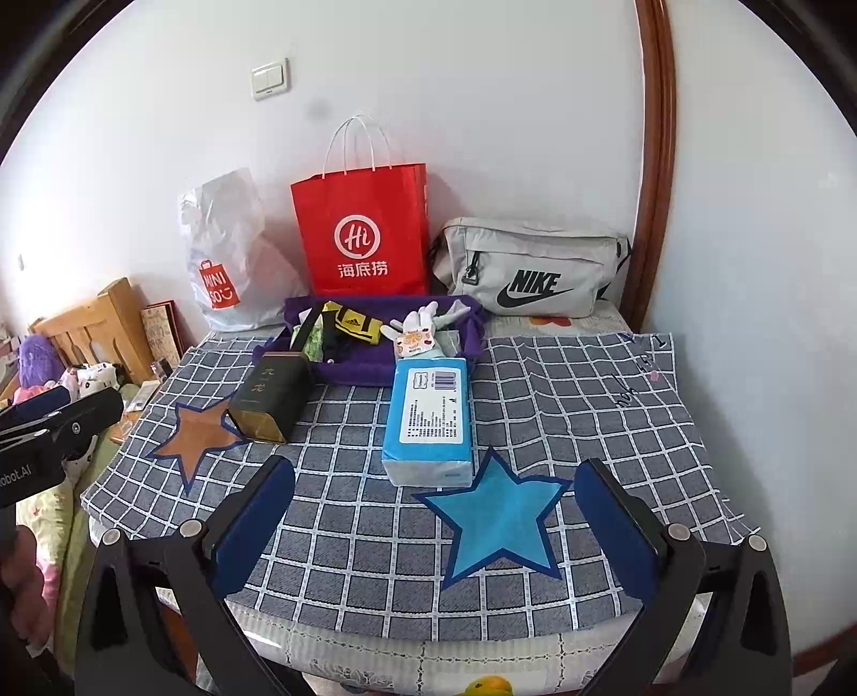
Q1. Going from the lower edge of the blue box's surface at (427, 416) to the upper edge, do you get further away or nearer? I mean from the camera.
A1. Further away.

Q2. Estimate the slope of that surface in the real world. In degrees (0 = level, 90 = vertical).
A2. 1 degree.

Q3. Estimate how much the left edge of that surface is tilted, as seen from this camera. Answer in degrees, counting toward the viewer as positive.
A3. -4

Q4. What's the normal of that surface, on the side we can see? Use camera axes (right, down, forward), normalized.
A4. [-0.05, -0.79, -0.62]

